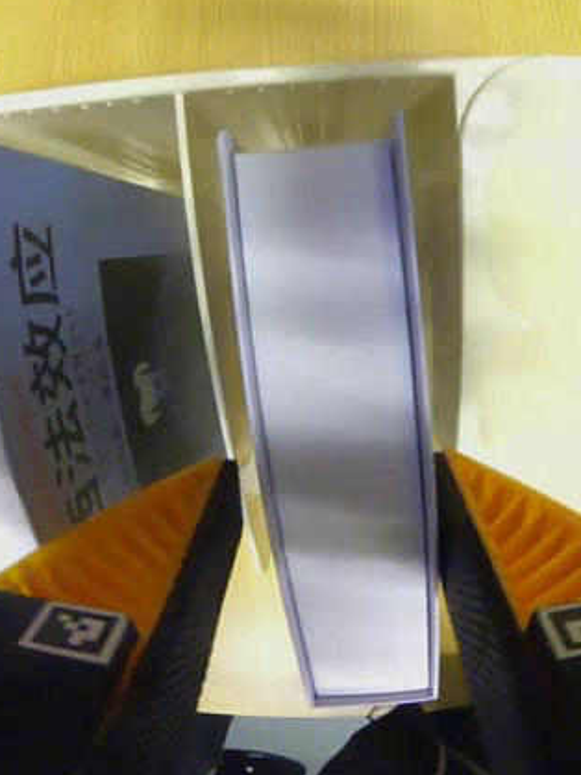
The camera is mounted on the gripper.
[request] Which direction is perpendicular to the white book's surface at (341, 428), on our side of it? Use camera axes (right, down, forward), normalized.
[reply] x=-0.06, y=0.26, z=-0.96
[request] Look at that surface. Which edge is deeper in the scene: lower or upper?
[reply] The lower edge
